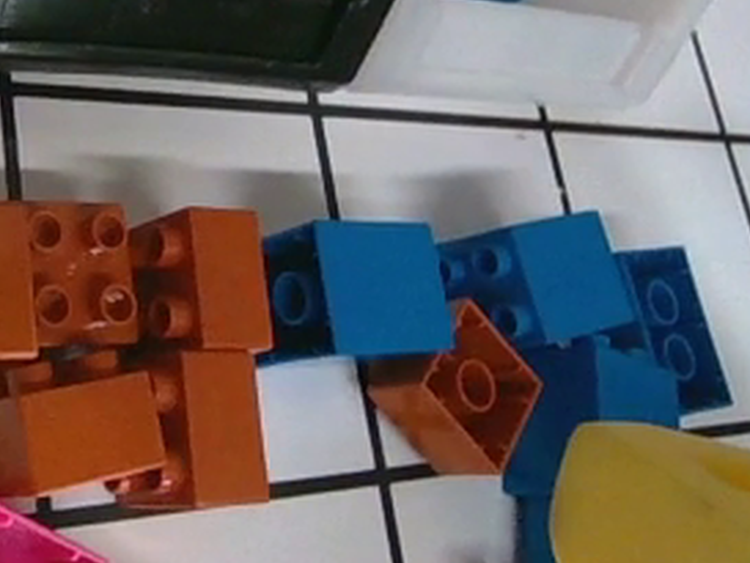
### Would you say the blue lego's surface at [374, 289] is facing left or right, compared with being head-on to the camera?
Right.

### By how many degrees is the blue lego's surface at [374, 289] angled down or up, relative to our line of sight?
14° up.

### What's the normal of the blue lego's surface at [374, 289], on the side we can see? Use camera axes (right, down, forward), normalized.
(0.69, -0.18, -0.70)

